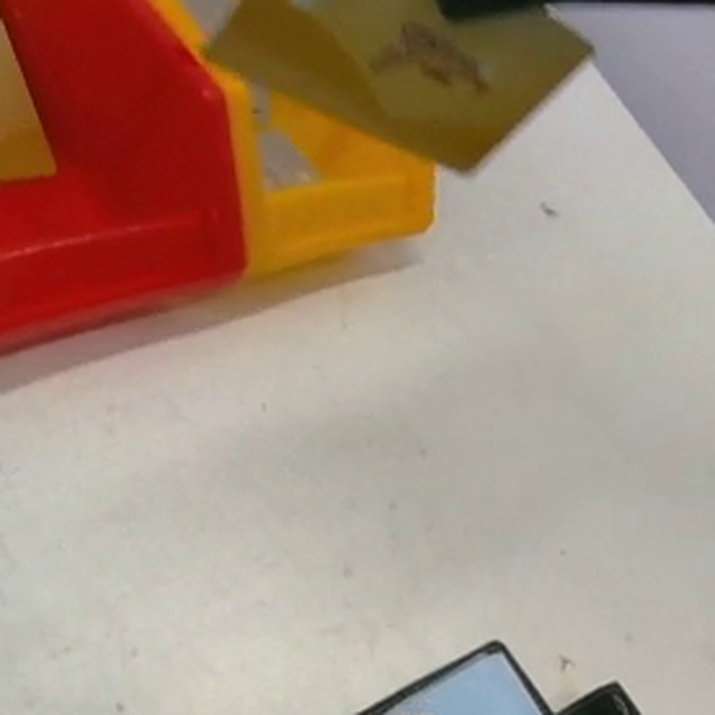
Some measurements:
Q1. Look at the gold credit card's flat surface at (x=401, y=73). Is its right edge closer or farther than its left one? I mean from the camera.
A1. Farther.

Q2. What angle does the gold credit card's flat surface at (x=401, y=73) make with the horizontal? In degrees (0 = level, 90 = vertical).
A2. 89°.

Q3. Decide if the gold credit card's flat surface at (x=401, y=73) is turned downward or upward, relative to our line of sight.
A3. Downward.

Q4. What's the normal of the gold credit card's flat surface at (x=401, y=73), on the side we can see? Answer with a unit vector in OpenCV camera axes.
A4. (0.24, 0.82, -0.52)

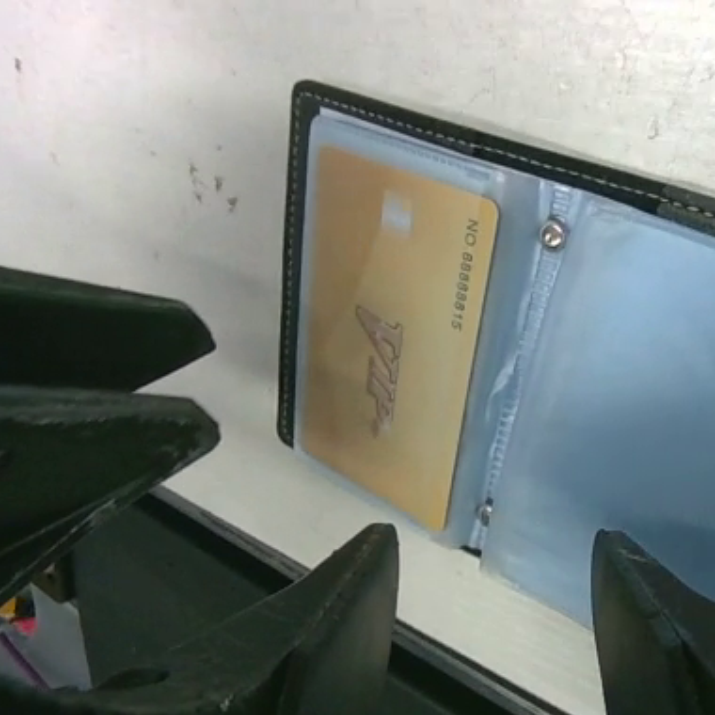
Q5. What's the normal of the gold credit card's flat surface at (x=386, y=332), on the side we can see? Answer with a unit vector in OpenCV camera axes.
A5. (-0.71, 0.22, -0.67)

